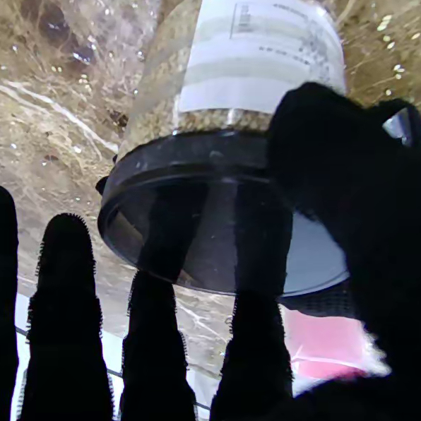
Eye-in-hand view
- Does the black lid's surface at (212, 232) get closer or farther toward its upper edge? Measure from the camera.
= closer
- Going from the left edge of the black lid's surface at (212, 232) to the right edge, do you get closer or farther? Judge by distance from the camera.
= closer
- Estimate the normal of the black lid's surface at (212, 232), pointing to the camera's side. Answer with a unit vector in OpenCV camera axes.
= [-0.11, 0.78, -0.62]
